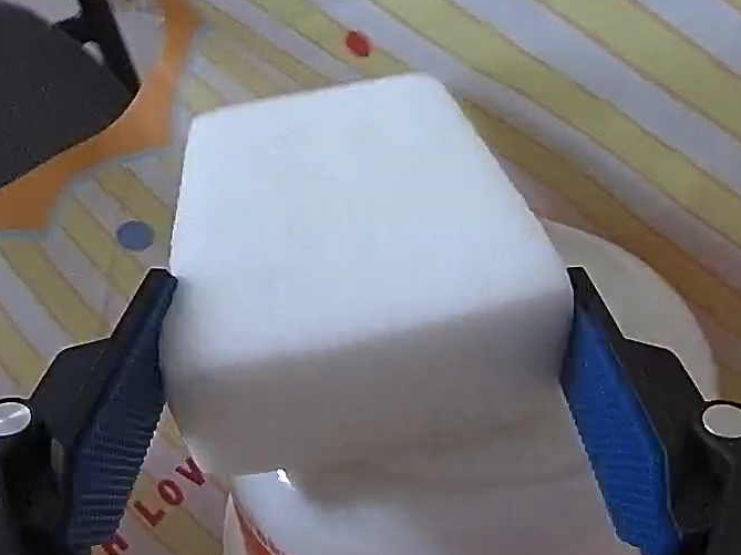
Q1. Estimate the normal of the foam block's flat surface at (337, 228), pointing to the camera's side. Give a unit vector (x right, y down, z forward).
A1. (-0.13, -0.74, -0.66)

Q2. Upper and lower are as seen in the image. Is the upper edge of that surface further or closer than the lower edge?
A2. further

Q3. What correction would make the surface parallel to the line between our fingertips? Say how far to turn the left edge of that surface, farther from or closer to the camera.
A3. turn it closer to the camera by 8 deg

